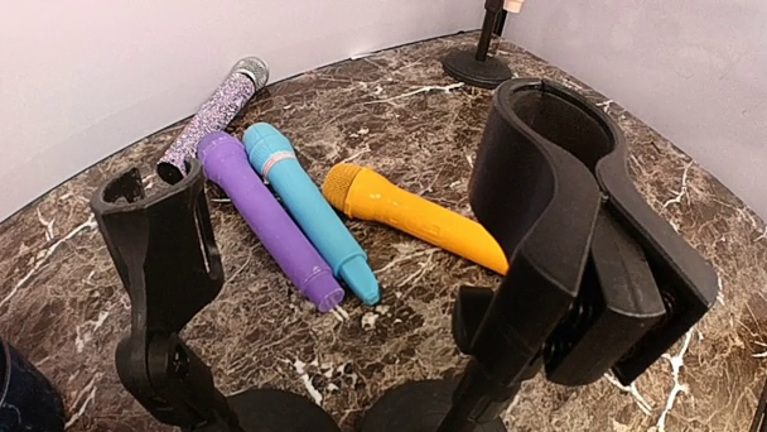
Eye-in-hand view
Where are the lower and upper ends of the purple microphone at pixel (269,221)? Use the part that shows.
(336,305) and (204,136)
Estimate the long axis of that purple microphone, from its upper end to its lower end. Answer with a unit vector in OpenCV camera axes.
x=0.62, y=0.63, z=-0.47
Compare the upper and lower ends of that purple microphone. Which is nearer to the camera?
lower
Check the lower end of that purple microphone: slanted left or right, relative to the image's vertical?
right
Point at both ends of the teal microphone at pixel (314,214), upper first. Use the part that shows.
(252,125) and (377,302)
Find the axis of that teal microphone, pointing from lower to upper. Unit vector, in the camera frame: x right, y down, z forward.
x=-0.54, y=-0.67, z=0.50
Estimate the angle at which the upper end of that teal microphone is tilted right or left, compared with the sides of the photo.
35 degrees left
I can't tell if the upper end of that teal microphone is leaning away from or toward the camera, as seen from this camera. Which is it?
away
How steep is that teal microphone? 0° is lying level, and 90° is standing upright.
4 degrees
